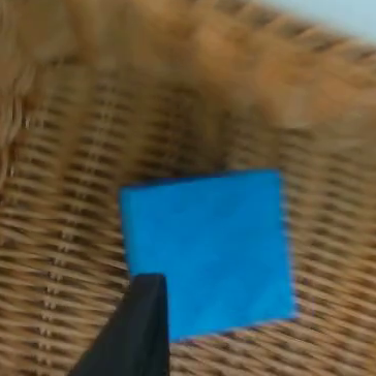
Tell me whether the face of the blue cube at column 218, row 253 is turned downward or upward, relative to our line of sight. down
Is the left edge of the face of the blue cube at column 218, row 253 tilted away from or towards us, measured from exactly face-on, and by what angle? towards by 12°
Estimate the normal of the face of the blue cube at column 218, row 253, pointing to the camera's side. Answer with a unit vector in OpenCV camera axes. (0.16, 0.08, -0.98)
